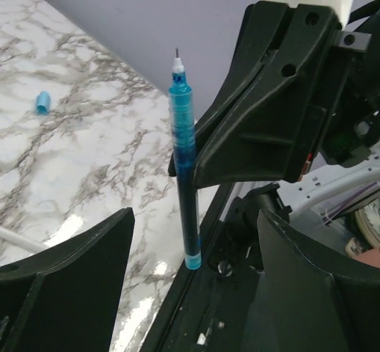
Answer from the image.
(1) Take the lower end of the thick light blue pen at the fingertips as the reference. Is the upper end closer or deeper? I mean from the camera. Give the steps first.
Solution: Ends: upper (177,49); lower (192,269)
Axis, lower to upper (right, down, forward): [-0.05, -0.80, -0.60]
Result: Closer
